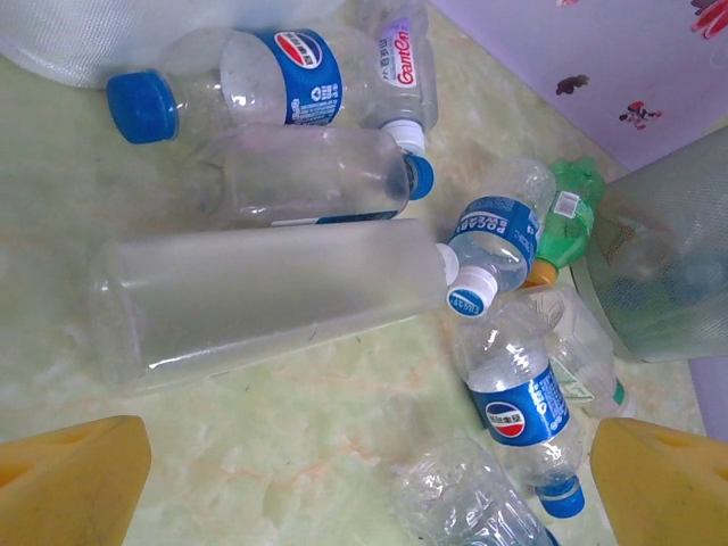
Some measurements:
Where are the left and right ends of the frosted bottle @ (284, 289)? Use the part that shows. (92, 326) and (453, 256)
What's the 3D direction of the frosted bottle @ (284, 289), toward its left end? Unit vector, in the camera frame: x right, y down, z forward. [-0.72, 0.14, -0.67]
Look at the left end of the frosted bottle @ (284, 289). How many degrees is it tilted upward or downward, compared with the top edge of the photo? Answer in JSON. {"direction": "down", "degrees": 11}
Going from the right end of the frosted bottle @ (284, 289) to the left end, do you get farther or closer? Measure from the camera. closer
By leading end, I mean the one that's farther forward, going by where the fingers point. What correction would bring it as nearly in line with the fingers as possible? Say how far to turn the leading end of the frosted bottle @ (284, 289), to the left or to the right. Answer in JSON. {"turn": "left", "degrees": 47}
